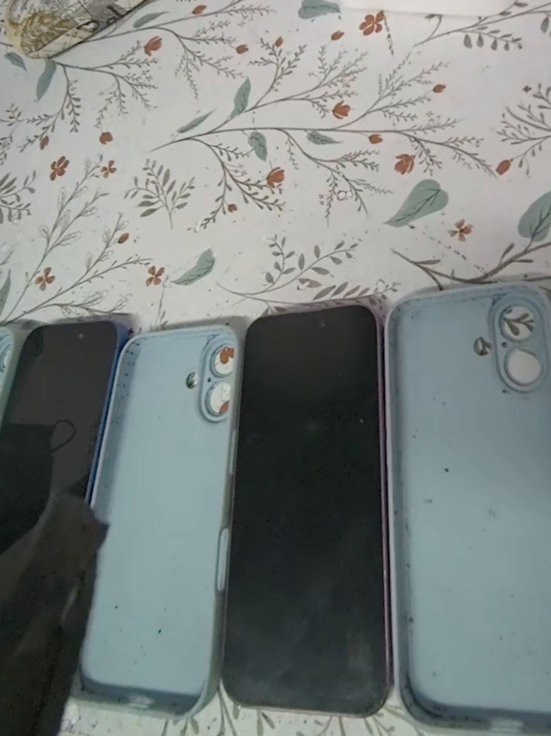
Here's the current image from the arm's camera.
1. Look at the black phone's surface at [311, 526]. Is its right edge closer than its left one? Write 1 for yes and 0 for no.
1
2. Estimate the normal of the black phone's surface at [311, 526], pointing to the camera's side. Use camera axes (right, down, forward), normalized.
x=-0.45, y=-0.18, z=-0.88
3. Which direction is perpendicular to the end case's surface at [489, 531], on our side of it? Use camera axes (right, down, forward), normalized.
x=-0.46, y=-0.21, z=-0.86
